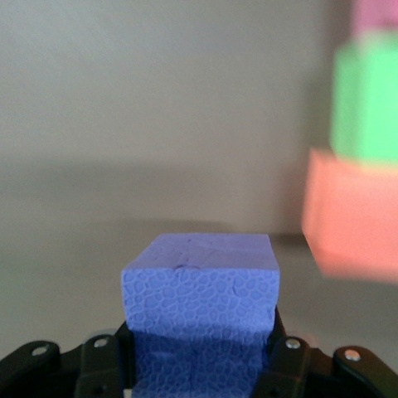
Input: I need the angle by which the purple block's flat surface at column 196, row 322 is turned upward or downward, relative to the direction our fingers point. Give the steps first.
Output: Normal (right, down, forward): x=-0.04, y=0.11, z=-0.99
Fingers: x=0.09, y=-0.08, z=0.99
Result: 2 degrees down
